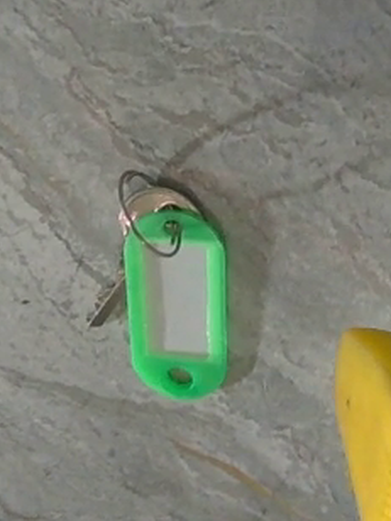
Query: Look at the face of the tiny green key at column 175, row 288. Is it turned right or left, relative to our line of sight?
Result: left
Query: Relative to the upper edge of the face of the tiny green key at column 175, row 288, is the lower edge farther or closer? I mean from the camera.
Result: farther
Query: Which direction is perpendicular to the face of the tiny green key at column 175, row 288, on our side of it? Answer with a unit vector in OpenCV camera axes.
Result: x=-0.14, y=0.55, z=-0.82
